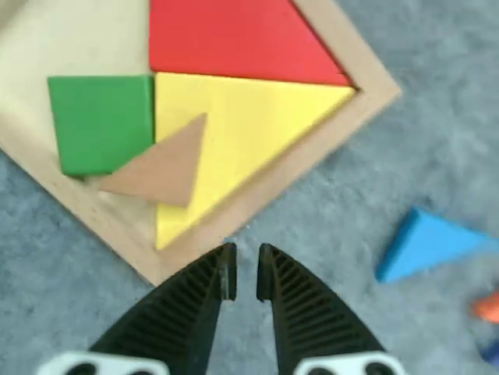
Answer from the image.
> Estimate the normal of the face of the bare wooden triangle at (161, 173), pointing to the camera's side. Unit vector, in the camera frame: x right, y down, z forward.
x=0.07, y=0.23, z=-0.97
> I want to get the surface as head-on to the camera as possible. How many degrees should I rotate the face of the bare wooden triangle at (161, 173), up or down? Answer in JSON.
{"turn": "up", "degrees": 11}
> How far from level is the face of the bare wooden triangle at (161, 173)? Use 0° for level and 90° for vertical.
7 degrees
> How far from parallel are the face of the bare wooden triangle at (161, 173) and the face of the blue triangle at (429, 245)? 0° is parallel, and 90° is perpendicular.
7 degrees
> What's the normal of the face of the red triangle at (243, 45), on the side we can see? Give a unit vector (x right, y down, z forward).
x=-0.03, y=0.26, z=-0.97
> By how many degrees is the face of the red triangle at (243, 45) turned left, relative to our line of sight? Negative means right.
3
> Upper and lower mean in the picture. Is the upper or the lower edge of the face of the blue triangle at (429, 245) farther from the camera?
lower
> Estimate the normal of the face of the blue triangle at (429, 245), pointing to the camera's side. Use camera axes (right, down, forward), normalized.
x=-0.04, y=0.29, z=-0.96
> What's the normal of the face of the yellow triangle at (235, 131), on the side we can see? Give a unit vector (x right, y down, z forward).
x=-0.02, y=0.29, z=-0.96
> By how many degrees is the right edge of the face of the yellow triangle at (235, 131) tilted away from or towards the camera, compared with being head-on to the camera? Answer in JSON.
{"direction": "towards", "degrees": 3}
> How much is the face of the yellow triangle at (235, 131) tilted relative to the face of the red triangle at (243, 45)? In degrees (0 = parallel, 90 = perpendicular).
2 degrees
